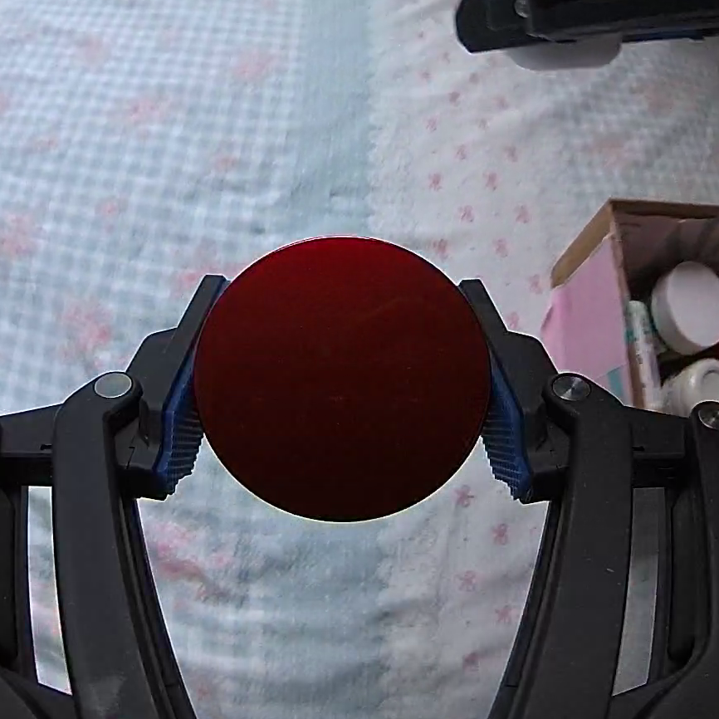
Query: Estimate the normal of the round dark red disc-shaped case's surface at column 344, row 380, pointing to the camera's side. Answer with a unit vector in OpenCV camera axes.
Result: (0.09, -0.04, -1.00)
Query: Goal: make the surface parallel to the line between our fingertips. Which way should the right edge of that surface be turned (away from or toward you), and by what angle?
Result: turn it 3 deg toward me
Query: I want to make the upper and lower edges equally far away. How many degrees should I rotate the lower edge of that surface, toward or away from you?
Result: 0 deg
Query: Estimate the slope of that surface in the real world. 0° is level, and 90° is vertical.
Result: 12 deg
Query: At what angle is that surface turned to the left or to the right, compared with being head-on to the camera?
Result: 4 deg right
